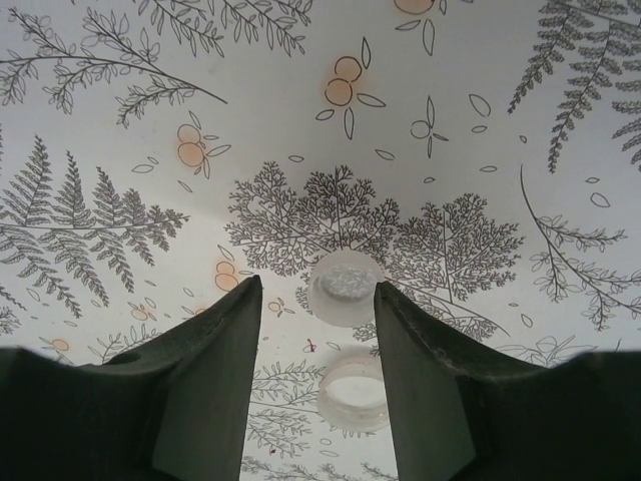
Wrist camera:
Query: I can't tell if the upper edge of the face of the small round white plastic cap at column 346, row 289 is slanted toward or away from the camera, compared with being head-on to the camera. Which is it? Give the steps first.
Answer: Normal (right, down, forward): [-0.10, 0.48, -0.87]
Result: toward the camera
